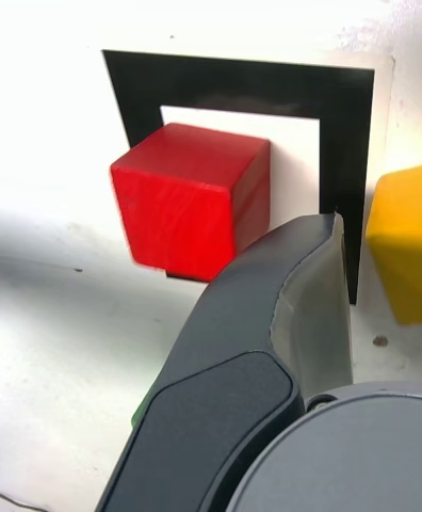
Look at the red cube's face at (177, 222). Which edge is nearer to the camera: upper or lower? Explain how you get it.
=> Normal (right, down, forward): (-0.41, 0.58, -0.71)
Result: the upper edge
